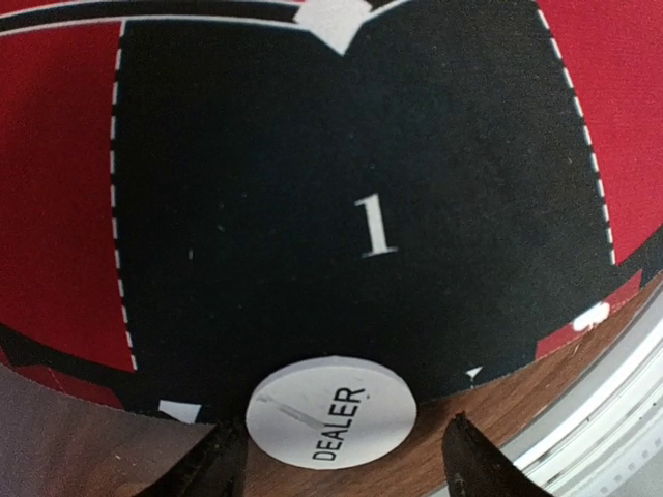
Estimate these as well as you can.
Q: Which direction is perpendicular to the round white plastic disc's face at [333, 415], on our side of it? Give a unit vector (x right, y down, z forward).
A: [0.05, 0.32, -0.94]
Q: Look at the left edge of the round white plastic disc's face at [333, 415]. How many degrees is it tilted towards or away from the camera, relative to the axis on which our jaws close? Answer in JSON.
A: {"direction": "towards", "degrees": 5}
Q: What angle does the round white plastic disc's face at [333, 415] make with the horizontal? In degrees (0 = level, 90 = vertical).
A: 1°.
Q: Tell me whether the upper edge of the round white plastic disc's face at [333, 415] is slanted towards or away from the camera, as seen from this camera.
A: Towards.
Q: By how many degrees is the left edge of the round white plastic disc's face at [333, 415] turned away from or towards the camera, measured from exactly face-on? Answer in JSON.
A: {"direction": "towards", "degrees": 4}
